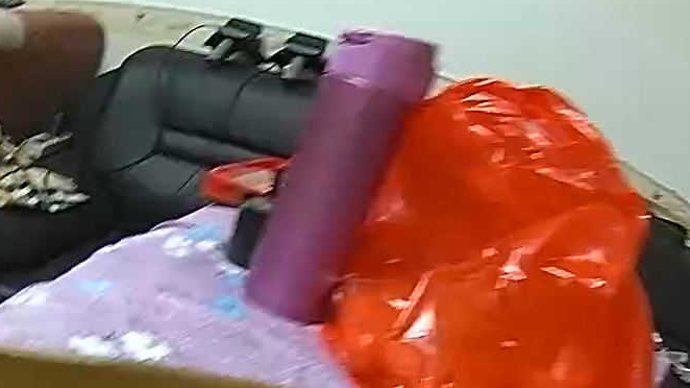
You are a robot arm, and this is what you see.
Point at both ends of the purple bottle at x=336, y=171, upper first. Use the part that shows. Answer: x=399, y=30 and x=275, y=315
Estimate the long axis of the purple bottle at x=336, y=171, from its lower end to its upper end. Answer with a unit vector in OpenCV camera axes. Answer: (0.39, -0.92, -0.03)
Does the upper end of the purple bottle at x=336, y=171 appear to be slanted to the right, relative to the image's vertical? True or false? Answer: True
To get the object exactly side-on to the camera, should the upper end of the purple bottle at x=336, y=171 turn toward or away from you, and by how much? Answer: 0 degrees
